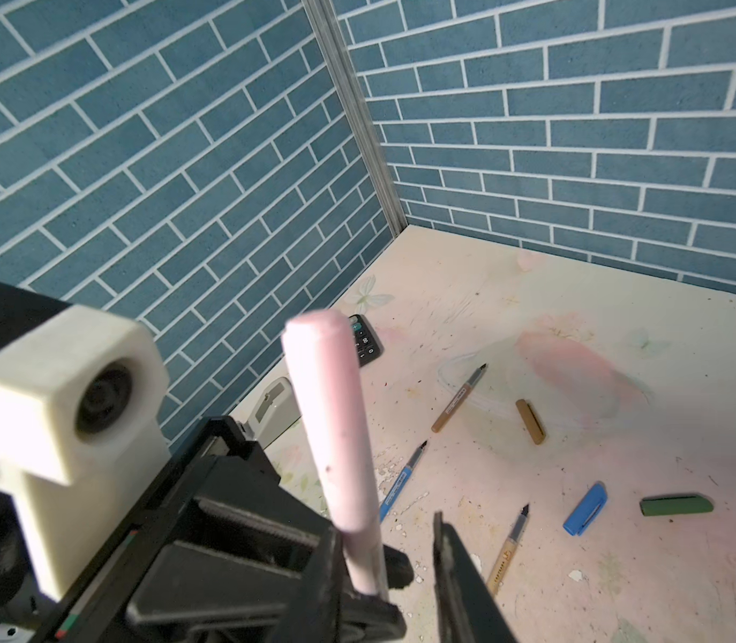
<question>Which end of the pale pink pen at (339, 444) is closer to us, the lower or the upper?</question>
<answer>upper</answer>
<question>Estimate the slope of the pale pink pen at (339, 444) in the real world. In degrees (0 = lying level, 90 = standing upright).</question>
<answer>70 degrees</answer>
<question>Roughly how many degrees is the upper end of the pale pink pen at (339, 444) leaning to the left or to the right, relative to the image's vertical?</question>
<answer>left by 13 degrees</answer>
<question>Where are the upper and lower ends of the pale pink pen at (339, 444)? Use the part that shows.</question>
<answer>(310, 312) and (375, 602)</answer>
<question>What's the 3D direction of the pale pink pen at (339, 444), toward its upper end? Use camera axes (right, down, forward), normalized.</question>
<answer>x=-0.12, y=-0.85, z=-0.51</answer>
